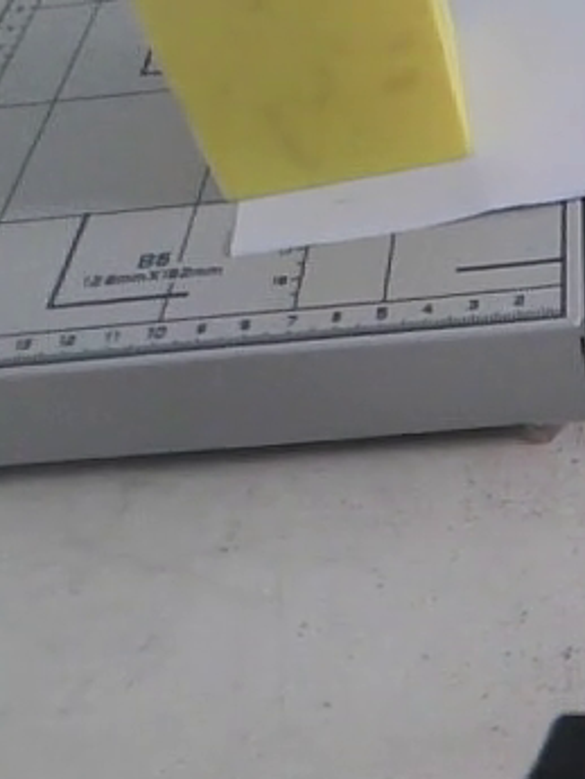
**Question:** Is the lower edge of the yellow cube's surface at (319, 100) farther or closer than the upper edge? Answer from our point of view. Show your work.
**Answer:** Normal (right, down, forward): x=0.00, y=0.74, z=-0.67
Result: farther

